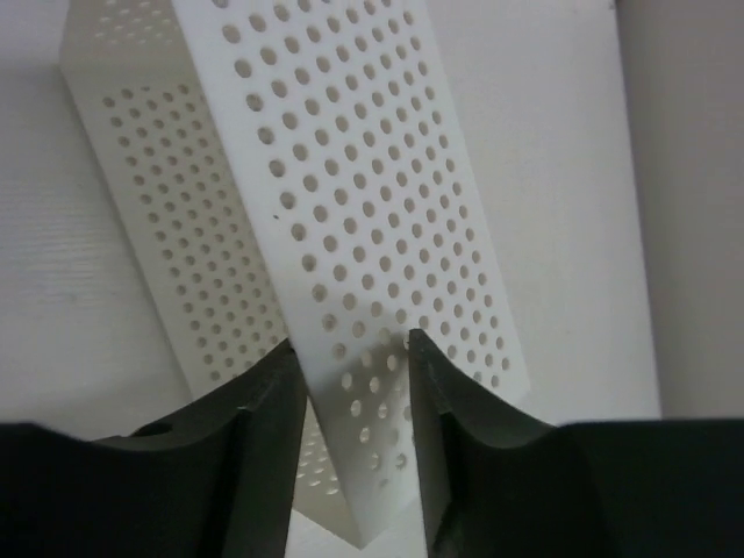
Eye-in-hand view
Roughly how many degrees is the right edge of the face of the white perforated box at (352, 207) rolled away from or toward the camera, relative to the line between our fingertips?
41 degrees away
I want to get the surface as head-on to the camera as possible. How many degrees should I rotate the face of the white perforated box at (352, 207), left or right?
turn it 38 degrees left
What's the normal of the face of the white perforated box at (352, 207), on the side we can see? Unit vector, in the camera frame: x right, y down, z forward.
x=0.64, y=-0.05, z=-0.77
